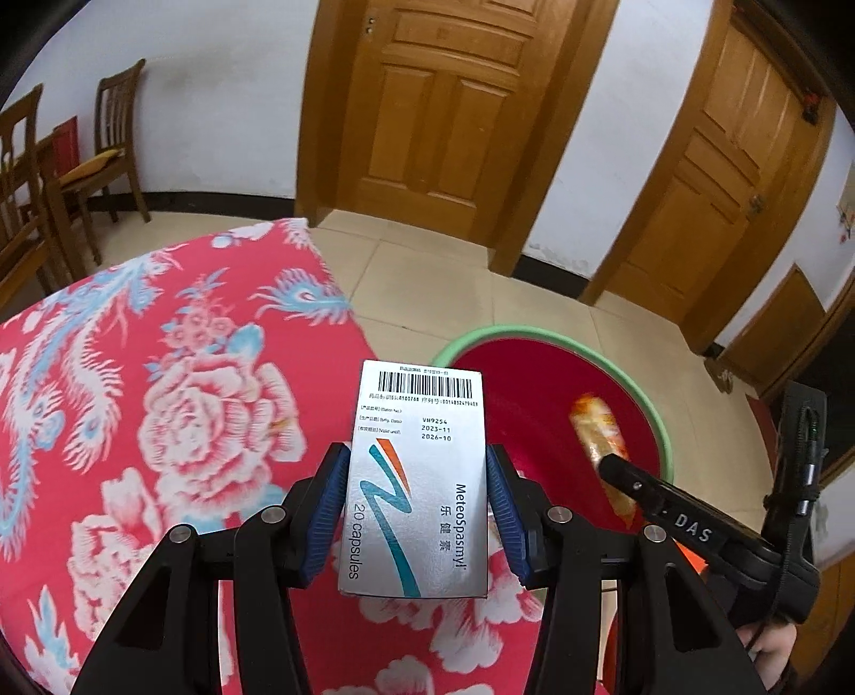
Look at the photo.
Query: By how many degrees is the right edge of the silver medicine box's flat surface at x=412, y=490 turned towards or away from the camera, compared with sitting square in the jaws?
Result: Away by 6 degrees
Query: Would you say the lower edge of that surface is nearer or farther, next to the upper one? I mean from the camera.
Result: Nearer
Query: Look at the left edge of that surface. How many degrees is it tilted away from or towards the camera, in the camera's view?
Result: Towards by 6 degrees
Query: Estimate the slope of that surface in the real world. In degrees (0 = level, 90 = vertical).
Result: 9 degrees
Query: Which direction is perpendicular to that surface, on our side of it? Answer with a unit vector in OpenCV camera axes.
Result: x=0.13, y=-0.59, z=-0.80
